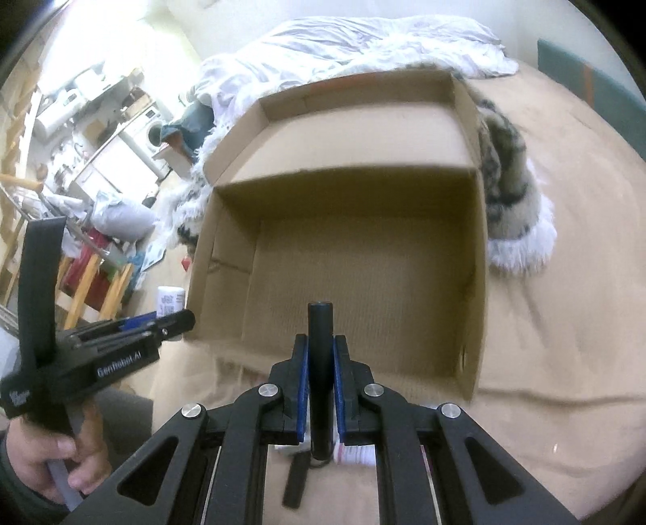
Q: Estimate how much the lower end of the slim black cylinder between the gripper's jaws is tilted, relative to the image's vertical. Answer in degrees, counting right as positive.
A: 1
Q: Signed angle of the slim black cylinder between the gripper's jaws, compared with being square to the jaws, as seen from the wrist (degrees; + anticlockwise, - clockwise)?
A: 1
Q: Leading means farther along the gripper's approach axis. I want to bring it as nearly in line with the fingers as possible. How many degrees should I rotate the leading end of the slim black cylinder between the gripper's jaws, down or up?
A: turn it down by 69°
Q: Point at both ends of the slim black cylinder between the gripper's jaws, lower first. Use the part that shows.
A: [322, 460] and [320, 302]
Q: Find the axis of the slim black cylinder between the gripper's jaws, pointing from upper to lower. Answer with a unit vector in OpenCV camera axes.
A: [0.02, 0.98, -0.17]
